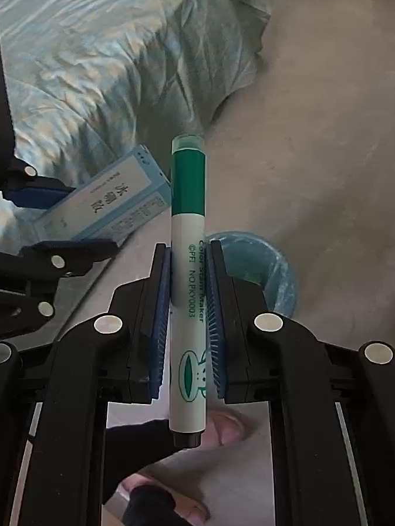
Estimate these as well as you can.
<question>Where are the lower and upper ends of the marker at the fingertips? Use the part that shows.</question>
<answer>190,447 and 186,135</answer>
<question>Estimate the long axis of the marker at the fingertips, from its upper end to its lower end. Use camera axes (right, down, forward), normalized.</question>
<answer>(0.02, 1.00, -0.01)</answer>
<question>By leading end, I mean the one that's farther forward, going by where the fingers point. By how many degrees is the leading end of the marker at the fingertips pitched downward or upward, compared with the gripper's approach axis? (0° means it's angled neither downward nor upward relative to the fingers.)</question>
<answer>59° up</answer>
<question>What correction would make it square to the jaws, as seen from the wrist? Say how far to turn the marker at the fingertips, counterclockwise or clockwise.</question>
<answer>turn it 1° CW</answer>
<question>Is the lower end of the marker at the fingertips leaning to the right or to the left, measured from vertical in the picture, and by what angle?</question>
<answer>1° right</answer>
